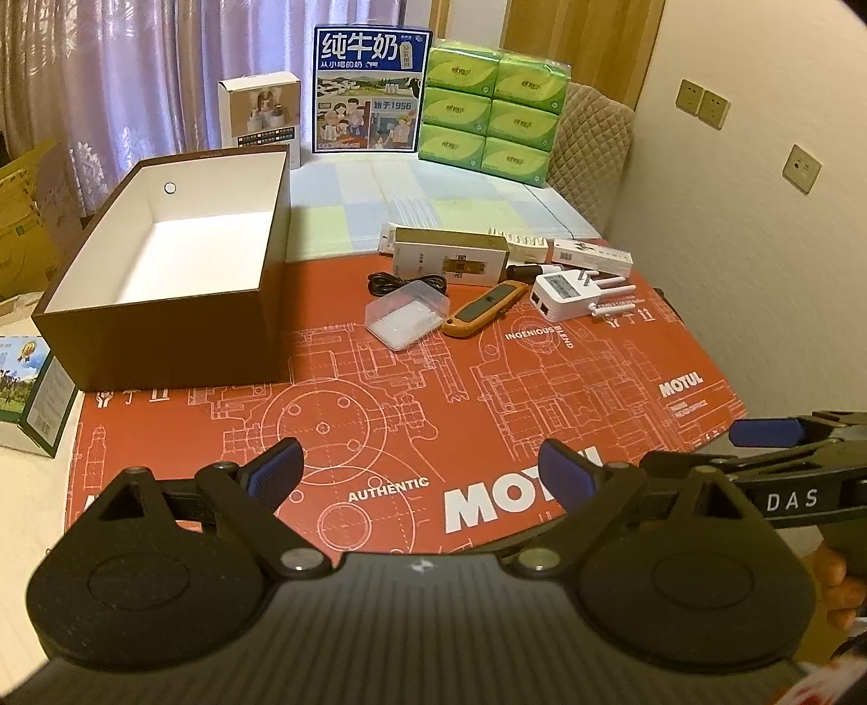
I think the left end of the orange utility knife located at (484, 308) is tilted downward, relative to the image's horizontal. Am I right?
yes
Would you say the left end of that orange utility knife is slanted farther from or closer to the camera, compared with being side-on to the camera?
closer to the camera
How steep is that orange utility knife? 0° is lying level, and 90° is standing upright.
0°
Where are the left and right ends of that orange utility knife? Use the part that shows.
(444, 336) and (524, 280)
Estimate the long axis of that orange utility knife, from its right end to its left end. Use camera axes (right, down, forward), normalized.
x=-0.67, y=0.49, z=-0.56
